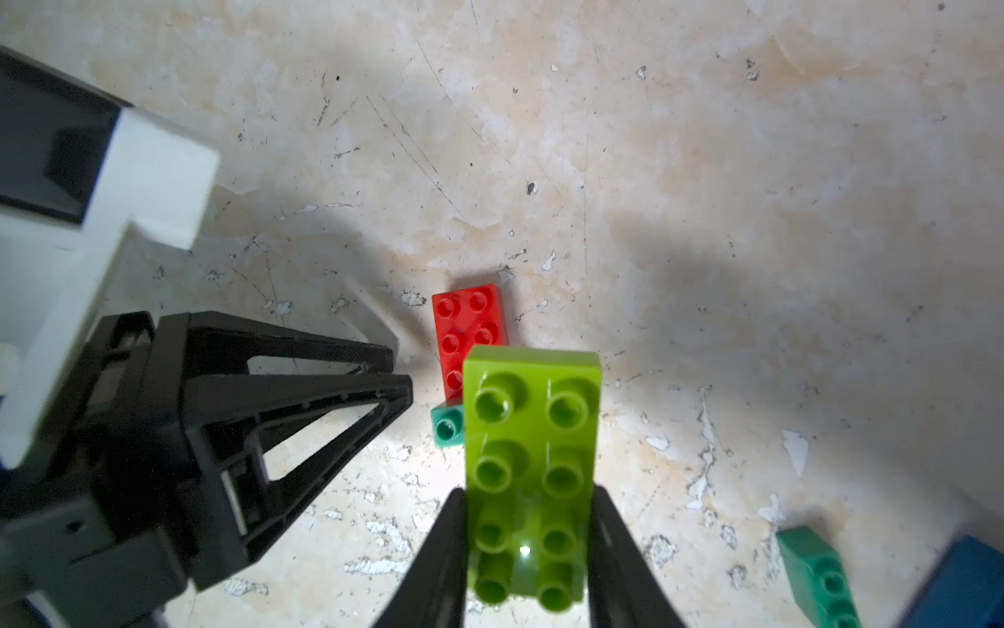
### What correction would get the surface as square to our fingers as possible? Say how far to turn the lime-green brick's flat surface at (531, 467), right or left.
turn it right by 5 degrees

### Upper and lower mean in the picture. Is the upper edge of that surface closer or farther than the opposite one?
closer

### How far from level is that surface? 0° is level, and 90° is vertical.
13 degrees

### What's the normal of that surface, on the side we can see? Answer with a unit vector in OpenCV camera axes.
[-0.13, 0.21, -0.97]

